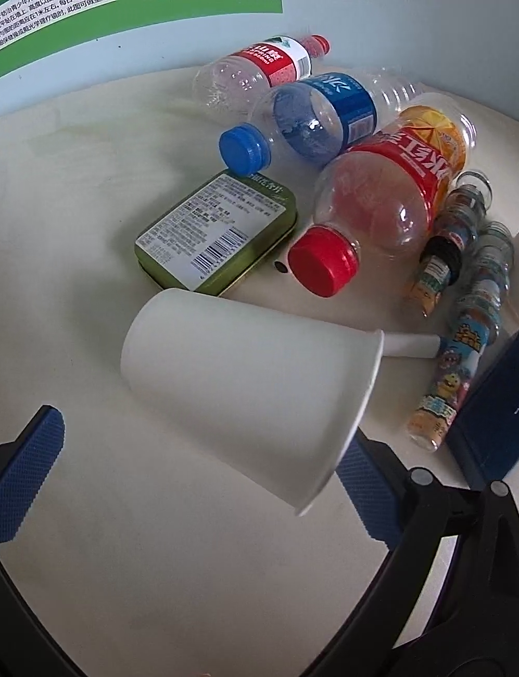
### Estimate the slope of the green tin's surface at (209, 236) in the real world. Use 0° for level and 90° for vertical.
1 degree

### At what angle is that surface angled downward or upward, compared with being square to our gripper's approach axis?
up by 37 degrees

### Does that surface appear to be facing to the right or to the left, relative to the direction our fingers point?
left

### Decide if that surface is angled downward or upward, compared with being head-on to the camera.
up

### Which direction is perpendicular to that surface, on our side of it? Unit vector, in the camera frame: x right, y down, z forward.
x=-0.01, y=-0.33, z=-0.95

